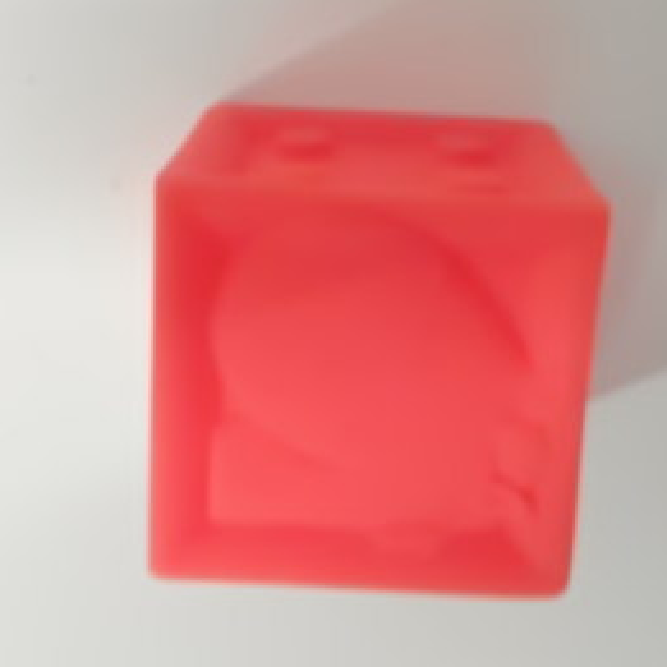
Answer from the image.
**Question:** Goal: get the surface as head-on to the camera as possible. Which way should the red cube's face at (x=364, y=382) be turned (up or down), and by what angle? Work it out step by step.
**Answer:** Normal (right, down, forward): (0.01, 0.34, -0.94)
Result: turn it 22° up

